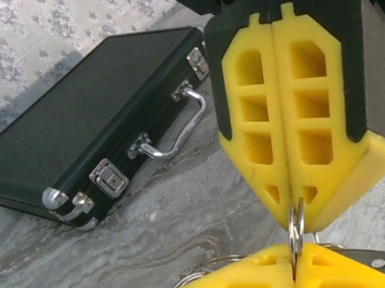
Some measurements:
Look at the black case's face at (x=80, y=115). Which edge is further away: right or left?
left

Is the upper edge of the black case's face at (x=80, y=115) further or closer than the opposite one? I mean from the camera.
further

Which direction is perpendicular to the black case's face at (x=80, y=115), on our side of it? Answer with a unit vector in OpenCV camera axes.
(-0.45, -0.66, -0.60)

